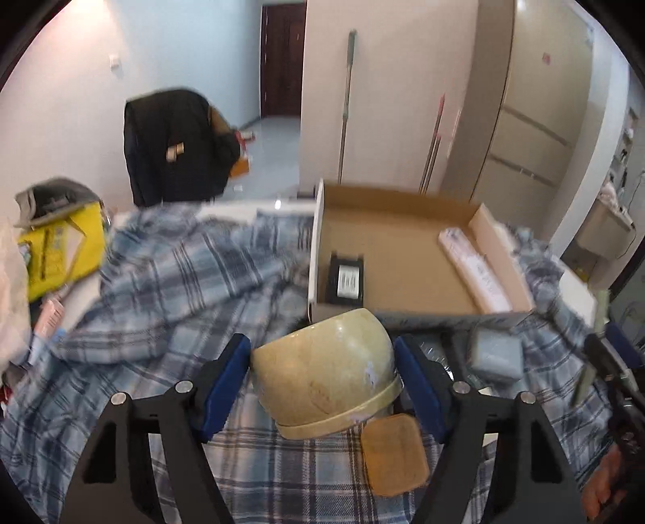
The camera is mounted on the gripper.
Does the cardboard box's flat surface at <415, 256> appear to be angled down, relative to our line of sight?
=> no
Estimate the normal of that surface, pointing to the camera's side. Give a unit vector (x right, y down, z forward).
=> x=0.05, y=-0.67, z=-0.74
